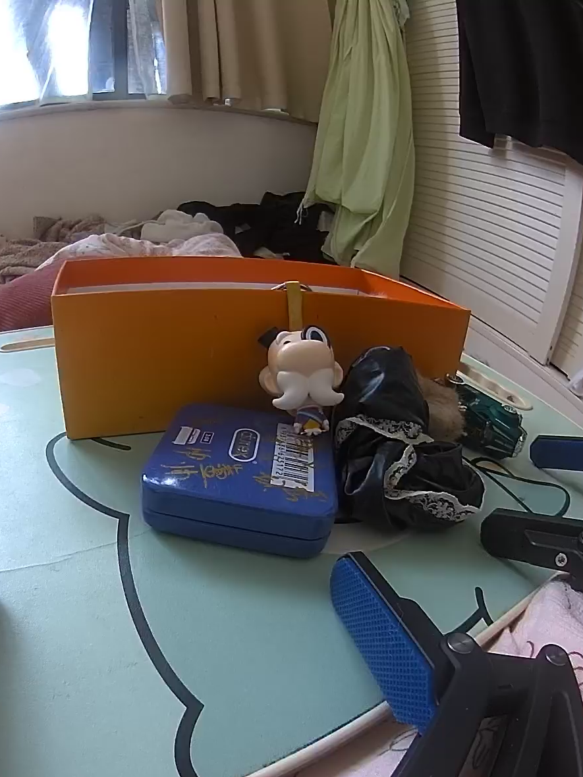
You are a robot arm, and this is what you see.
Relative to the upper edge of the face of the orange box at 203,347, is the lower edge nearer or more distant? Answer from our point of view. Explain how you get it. Normal (right, down, forward): (0.43, 0.39, -0.81)
Result: more distant
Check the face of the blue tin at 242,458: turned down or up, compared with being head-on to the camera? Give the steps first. Normal (right, down, forward): (0.16, -0.90, -0.41)
Result: up
